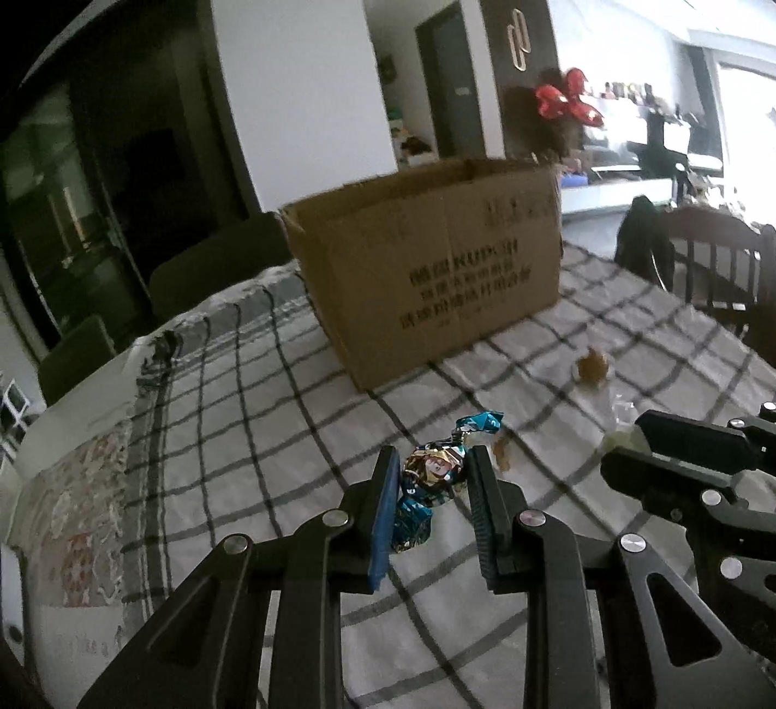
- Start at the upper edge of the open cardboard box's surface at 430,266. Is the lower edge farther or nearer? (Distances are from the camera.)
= Farther.
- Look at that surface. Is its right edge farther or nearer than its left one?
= Farther.
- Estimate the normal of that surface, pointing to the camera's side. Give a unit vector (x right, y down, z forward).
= (0.37, 0.53, -0.76)
